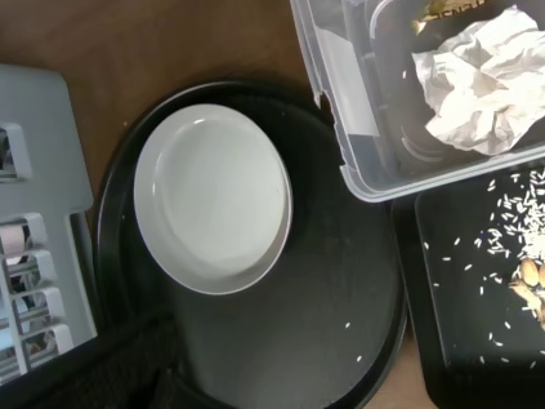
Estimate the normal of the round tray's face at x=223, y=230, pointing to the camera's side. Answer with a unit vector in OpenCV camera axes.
[-0.53, 0.13, -0.84]
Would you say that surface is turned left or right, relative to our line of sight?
left
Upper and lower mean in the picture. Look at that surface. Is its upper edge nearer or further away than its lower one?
nearer
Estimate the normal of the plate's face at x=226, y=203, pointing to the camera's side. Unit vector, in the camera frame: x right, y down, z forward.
[-0.52, 0.13, -0.84]
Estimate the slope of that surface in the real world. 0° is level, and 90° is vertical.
2°
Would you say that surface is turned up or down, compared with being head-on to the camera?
down
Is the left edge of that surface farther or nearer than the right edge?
farther
